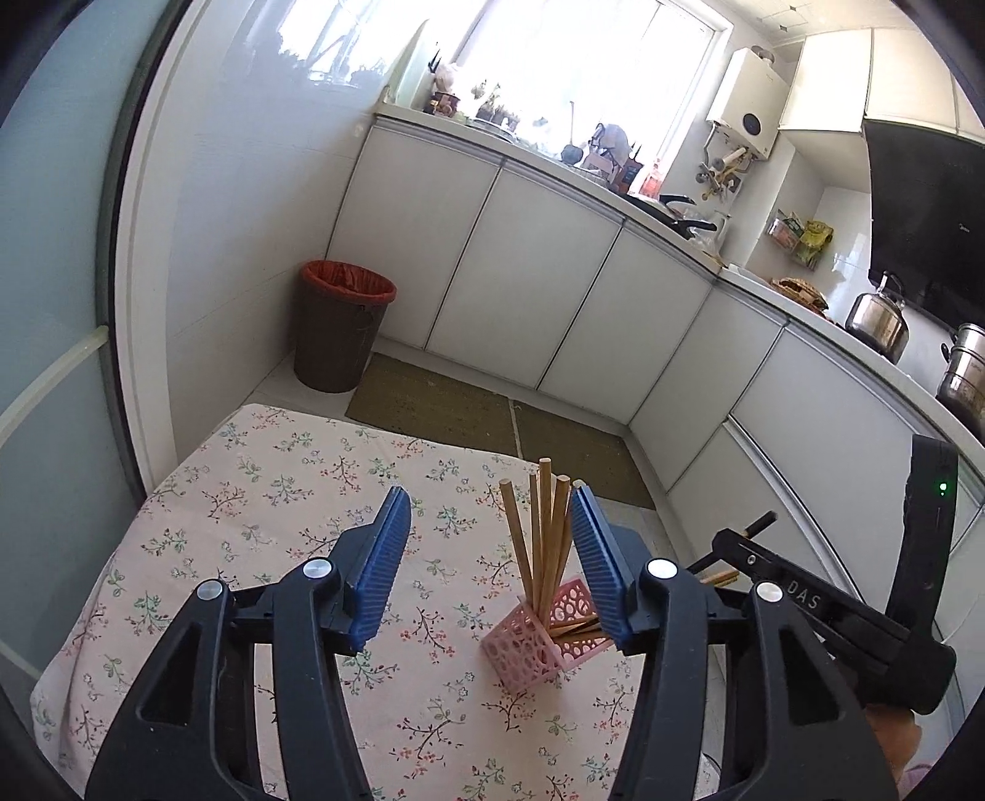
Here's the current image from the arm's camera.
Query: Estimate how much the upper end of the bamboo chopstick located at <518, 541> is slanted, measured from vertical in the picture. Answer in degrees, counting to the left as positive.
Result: 13
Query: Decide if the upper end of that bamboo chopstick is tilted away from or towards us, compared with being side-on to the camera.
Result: Towards
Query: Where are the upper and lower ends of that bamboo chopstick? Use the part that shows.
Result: <504, 479> and <532, 602>
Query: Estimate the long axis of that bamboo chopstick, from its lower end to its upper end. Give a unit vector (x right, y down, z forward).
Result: [-0.20, -0.94, -0.26]
